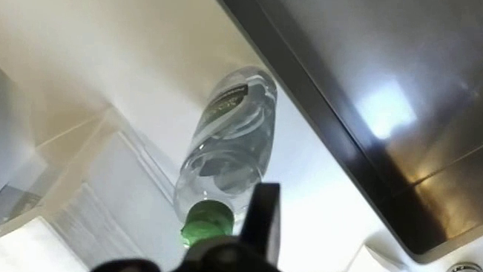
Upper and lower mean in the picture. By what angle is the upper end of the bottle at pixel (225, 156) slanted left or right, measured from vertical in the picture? 18° right.
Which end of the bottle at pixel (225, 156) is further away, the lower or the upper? Upper.
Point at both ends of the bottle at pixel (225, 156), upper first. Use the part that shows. (253, 67) and (195, 248)
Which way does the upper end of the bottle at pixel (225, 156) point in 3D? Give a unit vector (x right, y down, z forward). (0.17, -0.58, 0.80)
